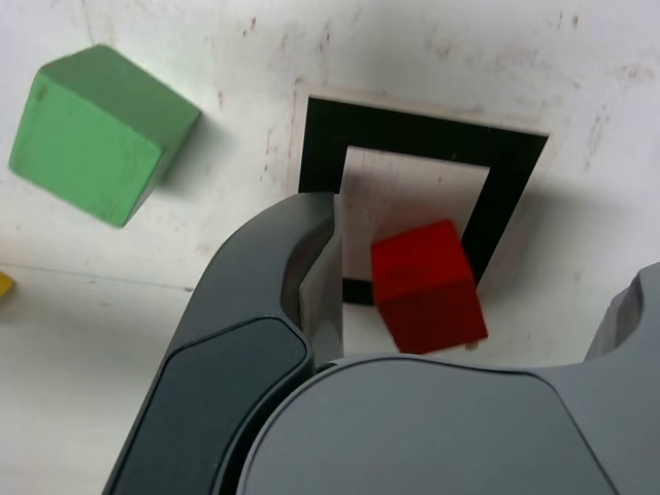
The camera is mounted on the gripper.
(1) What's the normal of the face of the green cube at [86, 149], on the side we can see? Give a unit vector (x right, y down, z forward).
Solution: x=0.00, y=0.58, z=-0.81
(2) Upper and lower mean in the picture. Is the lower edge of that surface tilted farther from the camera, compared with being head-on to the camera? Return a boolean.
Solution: True
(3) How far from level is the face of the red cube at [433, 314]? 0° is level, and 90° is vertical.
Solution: 3 degrees.
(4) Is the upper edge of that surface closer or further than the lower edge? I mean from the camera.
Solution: Closer.
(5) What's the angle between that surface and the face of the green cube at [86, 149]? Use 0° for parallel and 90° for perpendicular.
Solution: 2 degrees.
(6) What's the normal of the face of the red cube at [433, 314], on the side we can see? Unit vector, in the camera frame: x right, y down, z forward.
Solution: x=-0.02, y=0.56, z=-0.83
